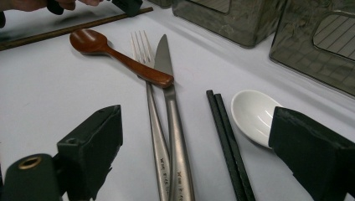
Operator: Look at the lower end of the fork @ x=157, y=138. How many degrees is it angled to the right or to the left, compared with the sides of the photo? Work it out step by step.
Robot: Ends: lower x=169, y=200; upper x=148, y=83
Result: To the right by 10°
